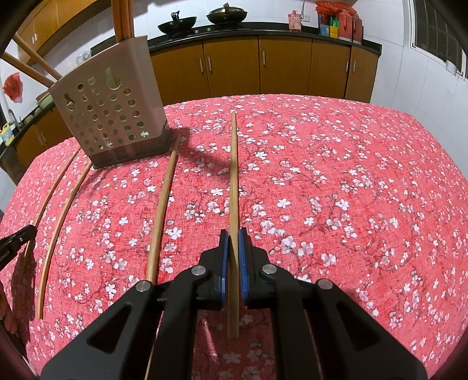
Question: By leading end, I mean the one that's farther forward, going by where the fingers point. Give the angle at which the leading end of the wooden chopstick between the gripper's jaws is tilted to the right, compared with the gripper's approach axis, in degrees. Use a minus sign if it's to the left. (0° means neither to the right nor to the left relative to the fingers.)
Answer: 0

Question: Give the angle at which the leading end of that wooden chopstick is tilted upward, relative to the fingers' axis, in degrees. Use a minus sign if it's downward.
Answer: 34

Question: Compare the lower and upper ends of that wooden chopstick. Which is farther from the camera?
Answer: upper

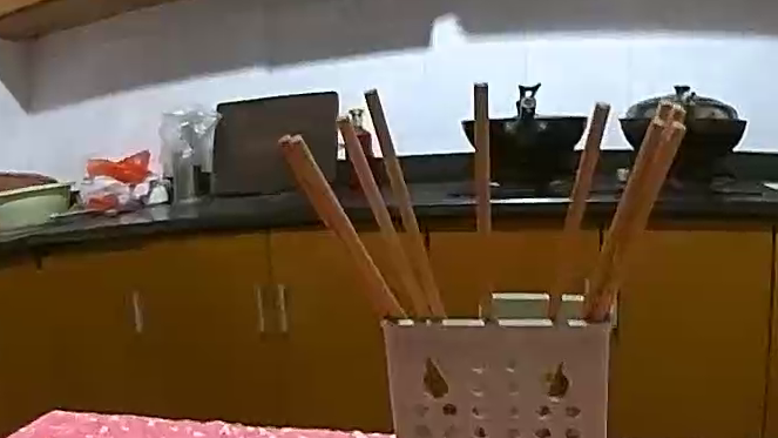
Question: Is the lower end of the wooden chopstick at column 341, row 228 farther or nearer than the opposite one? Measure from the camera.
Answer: farther

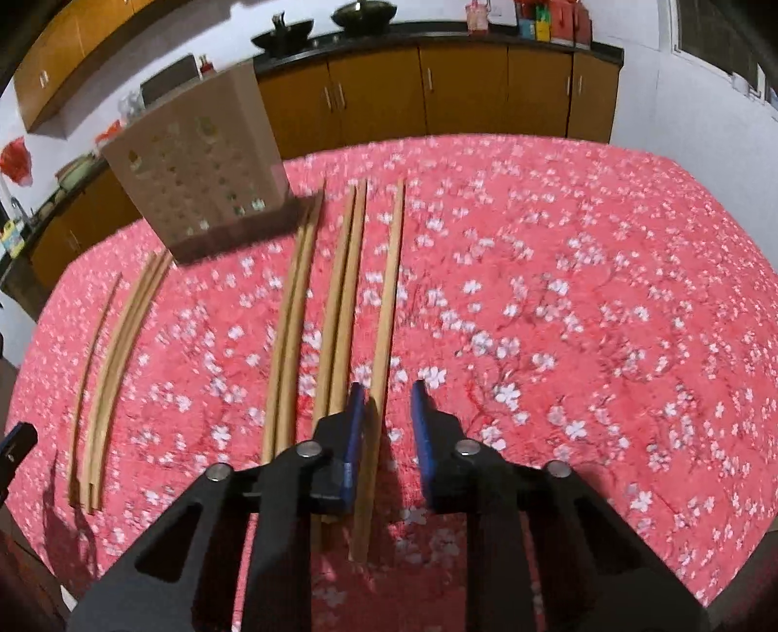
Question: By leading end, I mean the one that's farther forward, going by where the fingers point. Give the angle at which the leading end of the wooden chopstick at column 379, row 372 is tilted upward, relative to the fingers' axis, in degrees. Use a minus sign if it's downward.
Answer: 39

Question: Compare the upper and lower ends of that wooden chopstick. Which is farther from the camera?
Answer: upper

